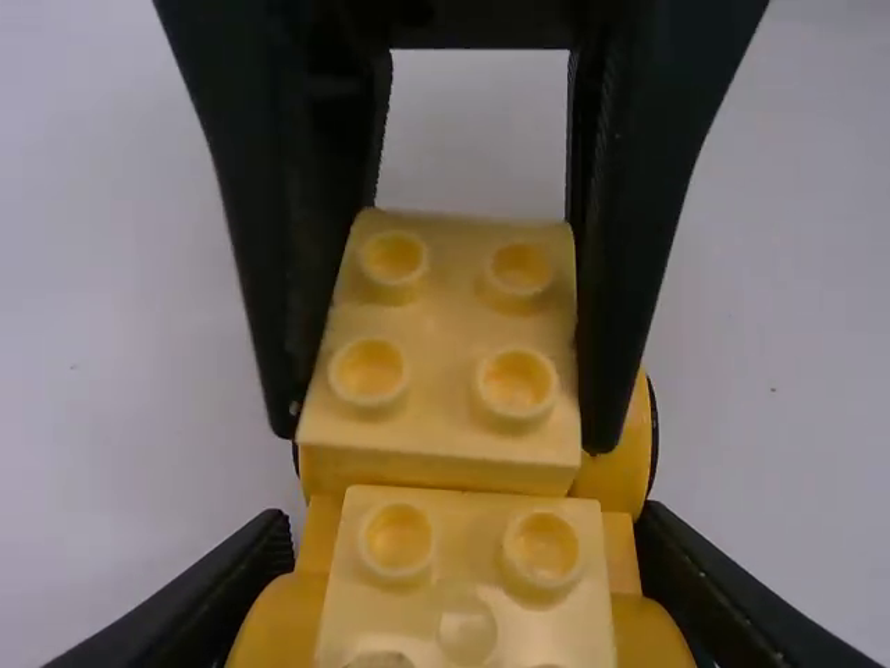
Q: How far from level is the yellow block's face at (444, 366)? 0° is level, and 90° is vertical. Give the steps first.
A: Normal (right, down, forward): x=-0.04, y=-0.42, z=-0.91
Up: x=0.00, y=-0.63, z=-0.78
Result: 14°
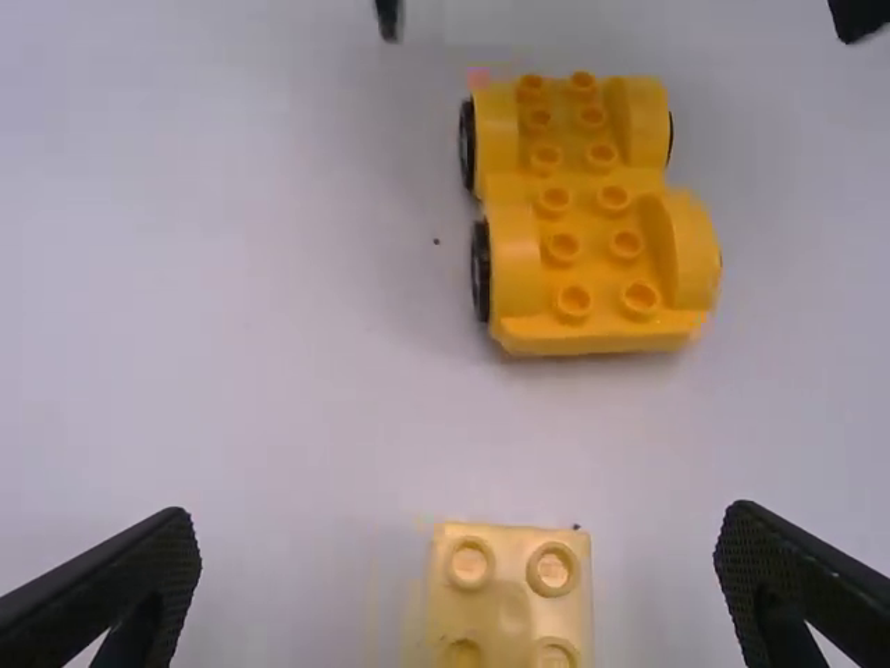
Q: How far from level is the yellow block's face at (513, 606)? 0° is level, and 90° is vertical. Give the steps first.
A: Normal (right, down, forward): x=0.00, y=-0.53, z=-0.85
Up: x=0.00, y=-0.49, z=-0.87
Result: 2°
